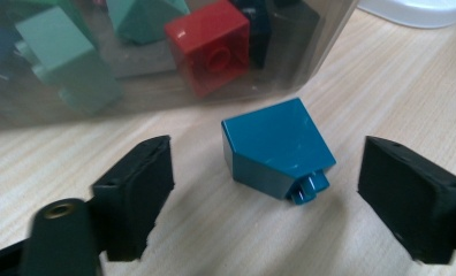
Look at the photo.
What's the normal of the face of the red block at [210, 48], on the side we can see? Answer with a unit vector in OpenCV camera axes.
[0.16, 0.90, -0.41]
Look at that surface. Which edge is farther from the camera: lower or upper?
The lower edge
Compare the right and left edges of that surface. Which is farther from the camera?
The right edge
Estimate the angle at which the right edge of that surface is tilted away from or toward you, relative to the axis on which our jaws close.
Away from me by 11 degrees
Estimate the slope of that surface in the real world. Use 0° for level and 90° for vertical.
88 degrees
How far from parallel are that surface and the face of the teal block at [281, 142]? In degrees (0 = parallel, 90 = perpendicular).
89 degrees
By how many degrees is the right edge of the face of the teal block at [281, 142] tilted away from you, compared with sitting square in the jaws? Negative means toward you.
1
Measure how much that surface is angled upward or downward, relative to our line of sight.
Upward by 25 degrees
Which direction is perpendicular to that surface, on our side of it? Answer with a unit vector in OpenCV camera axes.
[-0.04, -0.43, -0.90]
